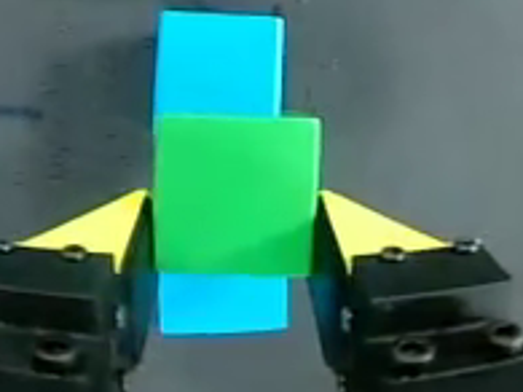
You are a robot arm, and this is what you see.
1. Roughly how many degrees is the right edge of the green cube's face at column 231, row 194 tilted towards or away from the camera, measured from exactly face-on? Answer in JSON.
{"direction": "away", "degrees": 2}
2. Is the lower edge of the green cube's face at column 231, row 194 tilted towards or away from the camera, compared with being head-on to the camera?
Away.
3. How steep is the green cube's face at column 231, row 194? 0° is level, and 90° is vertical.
5°.
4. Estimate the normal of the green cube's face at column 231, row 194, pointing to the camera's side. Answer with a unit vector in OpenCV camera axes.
x=0.08, y=0.18, z=-0.98
